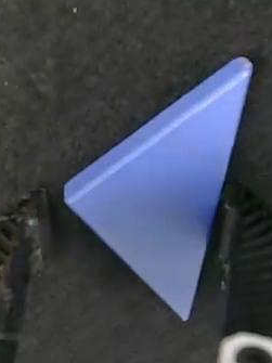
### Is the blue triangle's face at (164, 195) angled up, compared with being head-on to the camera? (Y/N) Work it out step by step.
Normal (right, down, forward): (0.13, 0.52, -0.84)
Result: N

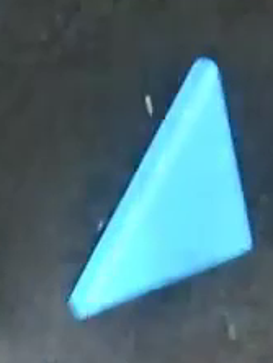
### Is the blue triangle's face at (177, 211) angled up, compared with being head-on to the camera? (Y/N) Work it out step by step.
Normal (right, down, forward): (0.29, 0.22, -0.93)
Result: N

